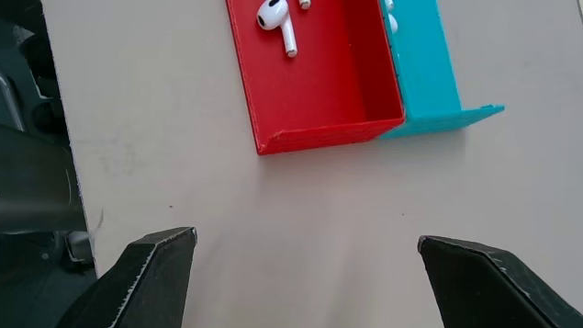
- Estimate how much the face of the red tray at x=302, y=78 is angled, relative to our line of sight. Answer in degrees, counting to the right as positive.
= 22
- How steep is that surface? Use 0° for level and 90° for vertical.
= 1 degree
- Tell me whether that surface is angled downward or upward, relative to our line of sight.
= Up
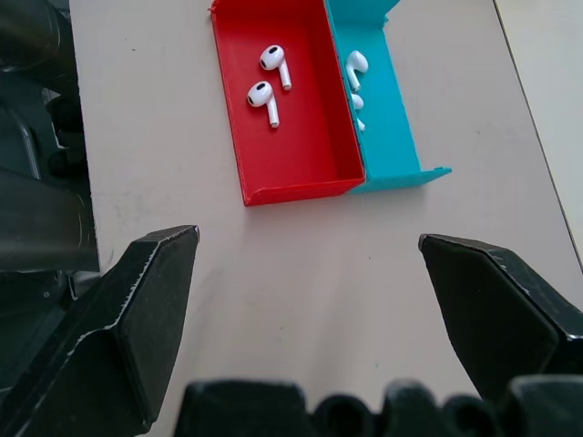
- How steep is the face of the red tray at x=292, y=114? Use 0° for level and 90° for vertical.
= 3 degrees
